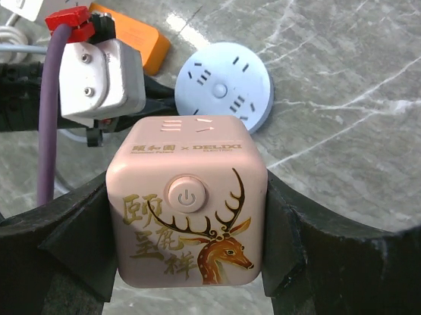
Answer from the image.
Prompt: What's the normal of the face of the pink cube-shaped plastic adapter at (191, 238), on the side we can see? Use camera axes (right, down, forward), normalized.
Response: [0.04, 0.32, -0.95]

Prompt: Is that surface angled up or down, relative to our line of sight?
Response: down

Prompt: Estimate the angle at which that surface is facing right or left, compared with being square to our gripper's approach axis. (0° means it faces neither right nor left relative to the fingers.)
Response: 2° right

